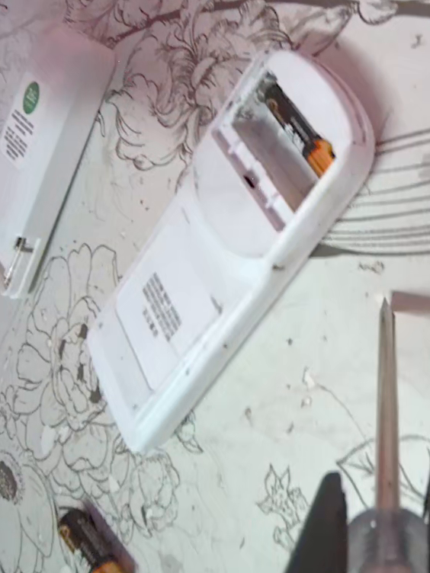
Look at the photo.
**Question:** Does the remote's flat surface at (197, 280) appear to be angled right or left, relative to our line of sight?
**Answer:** Left.

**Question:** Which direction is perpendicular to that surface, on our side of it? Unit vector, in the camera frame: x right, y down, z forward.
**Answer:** [-0.76, -0.02, -0.64]

